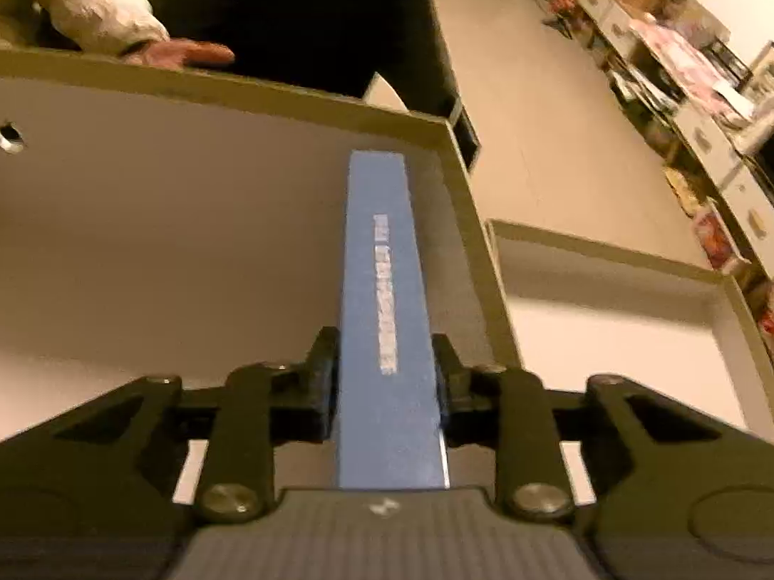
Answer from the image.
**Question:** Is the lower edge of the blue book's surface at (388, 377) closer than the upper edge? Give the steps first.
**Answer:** Normal (right, down, forward): [0.03, -0.78, -0.62]
Result: yep

